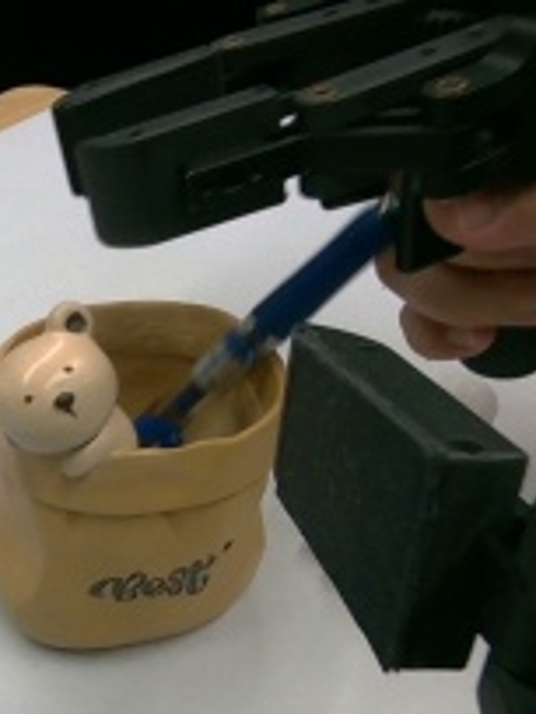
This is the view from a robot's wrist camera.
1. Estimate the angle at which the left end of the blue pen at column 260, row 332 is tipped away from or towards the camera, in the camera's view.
Away from the camera by 11°
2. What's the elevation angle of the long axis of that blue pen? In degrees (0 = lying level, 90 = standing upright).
47°
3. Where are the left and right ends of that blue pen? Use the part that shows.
column 141, row 438 and column 393, row 214
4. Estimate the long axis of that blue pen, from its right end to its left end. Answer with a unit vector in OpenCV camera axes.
x=-0.73, y=0.65, z=0.19
